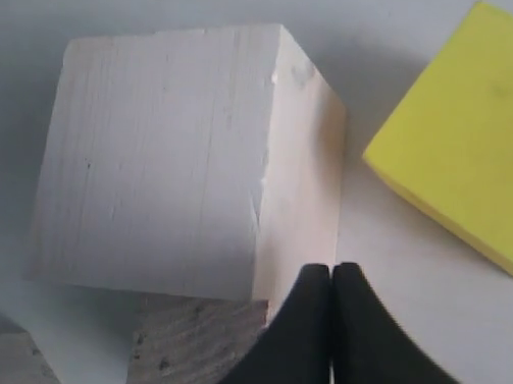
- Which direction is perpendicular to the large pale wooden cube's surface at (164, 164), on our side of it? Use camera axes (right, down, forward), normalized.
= (-0.38, -0.16, -0.91)
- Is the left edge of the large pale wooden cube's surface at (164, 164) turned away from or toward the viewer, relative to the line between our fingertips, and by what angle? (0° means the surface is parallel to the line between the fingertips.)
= away by 16 degrees
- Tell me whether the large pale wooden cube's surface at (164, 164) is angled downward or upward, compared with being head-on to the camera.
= up
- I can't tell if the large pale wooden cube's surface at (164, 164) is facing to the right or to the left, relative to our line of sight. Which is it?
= left
